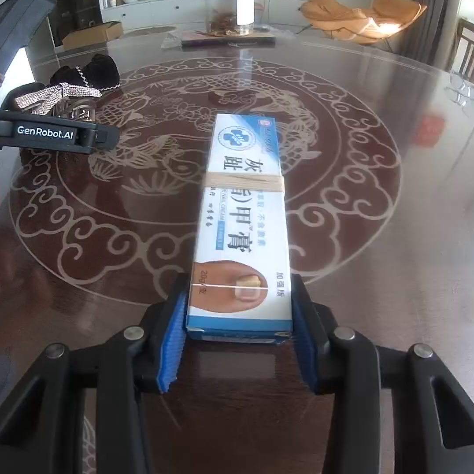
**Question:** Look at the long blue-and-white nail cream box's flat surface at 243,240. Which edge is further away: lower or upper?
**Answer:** the upper edge

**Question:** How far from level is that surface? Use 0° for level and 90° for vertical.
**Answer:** 4°

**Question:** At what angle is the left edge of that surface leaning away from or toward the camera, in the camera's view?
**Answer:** 6° toward the camera

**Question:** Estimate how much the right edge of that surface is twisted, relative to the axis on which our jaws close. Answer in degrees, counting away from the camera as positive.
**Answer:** 3

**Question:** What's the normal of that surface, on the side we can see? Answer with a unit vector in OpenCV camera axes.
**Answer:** (0.06, -0.52, -0.85)

